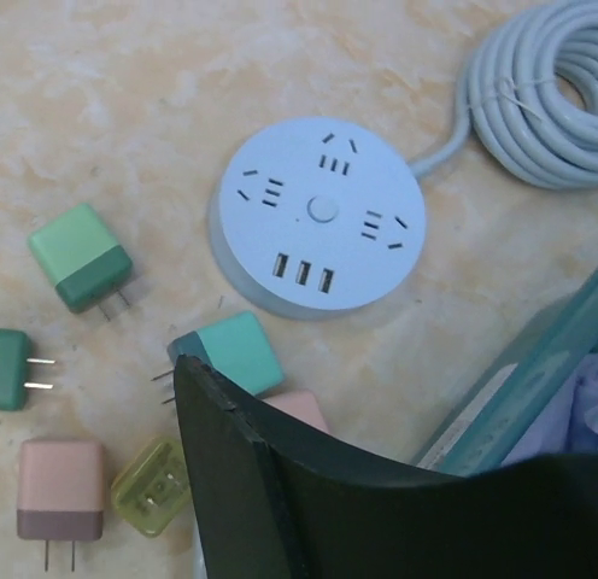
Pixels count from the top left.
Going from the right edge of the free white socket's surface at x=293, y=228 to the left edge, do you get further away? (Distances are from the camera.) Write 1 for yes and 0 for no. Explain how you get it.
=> Normal (right, down, forward): x=0.34, y=-0.22, z=-0.91
Result: 0
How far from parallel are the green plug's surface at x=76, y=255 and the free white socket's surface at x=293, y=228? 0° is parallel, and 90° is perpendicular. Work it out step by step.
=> Normal (right, down, forward): x=0.31, y=-0.24, z=-0.92
Other normal: x=0.34, y=-0.22, z=-0.91
Result: 2 degrees
